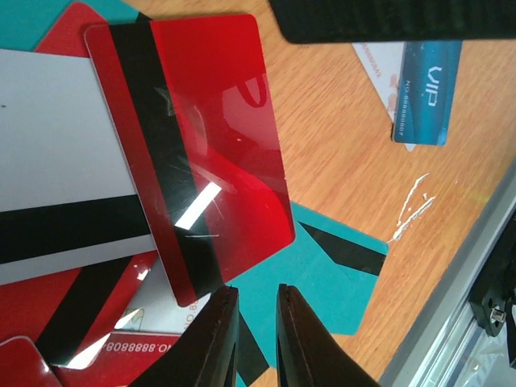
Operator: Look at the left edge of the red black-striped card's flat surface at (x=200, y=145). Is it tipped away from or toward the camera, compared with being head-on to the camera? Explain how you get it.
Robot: Normal (right, down, forward): x=0.58, y=0.17, z=-0.80
Result: Toward the camera.
